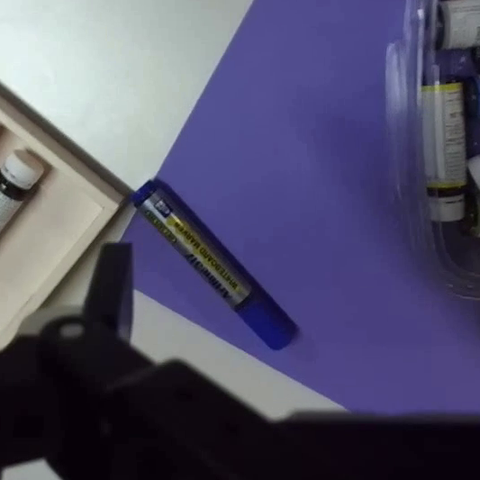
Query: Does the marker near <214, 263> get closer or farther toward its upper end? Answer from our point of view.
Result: closer
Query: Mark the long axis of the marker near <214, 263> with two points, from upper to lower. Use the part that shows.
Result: <143, 185> and <287, 344>
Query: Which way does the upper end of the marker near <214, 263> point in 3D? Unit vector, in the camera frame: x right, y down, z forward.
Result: x=-0.65, y=-0.73, z=-0.22
